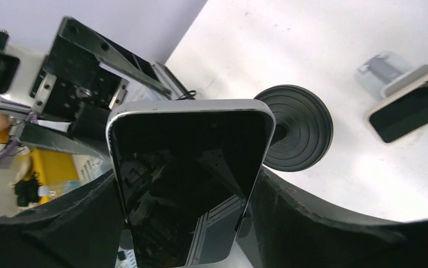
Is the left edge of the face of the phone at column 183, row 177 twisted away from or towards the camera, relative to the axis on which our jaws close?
Towards
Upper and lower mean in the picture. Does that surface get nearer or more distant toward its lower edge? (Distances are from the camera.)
More distant
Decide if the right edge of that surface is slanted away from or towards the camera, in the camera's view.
Away
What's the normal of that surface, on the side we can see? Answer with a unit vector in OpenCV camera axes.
(0.21, 0.58, -0.78)
